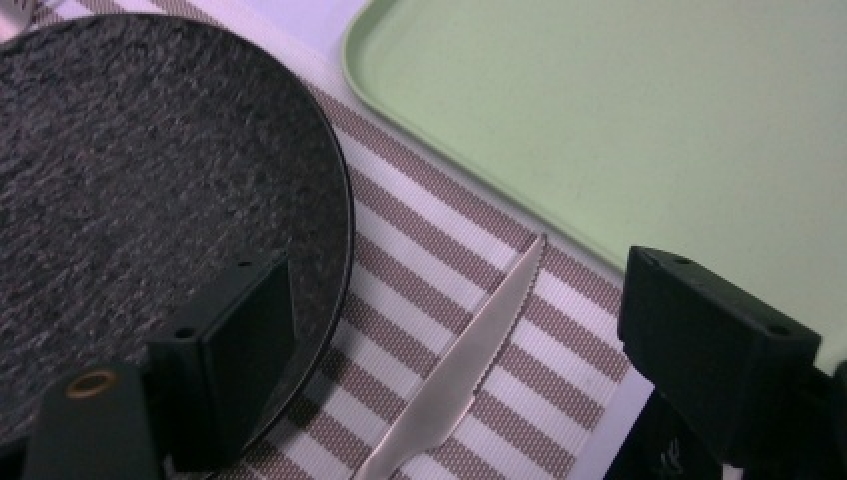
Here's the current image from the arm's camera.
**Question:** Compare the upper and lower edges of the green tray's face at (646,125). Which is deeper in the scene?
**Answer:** upper

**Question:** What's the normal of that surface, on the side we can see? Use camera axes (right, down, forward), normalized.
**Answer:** (-0.03, -0.23, -0.97)

